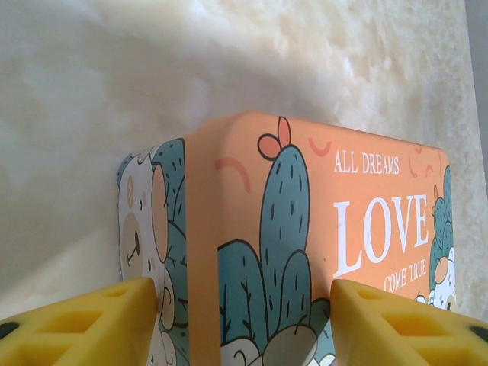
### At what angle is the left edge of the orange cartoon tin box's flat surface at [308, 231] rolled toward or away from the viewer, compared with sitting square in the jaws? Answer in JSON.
{"direction": "toward", "degrees": 41}

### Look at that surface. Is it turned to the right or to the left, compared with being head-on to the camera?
Right

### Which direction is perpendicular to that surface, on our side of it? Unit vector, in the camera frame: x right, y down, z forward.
[0.66, -0.04, -0.75]

